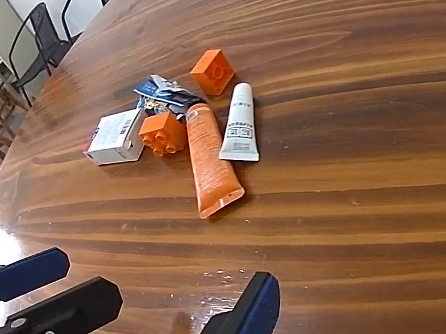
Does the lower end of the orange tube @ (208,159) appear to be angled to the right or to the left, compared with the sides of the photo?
to the right
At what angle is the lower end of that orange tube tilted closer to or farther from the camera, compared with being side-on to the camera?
39° closer to the camera
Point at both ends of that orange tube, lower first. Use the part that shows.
(223,213) and (196,104)
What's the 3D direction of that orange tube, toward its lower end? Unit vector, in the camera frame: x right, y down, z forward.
x=0.23, y=0.77, z=-0.60
